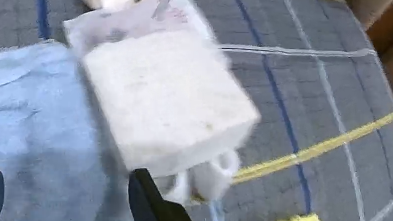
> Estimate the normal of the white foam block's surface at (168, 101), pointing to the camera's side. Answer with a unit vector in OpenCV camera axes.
(0.33, -0.56, -0.76)
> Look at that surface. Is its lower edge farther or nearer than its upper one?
nearer
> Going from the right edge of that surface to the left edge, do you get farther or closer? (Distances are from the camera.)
closer
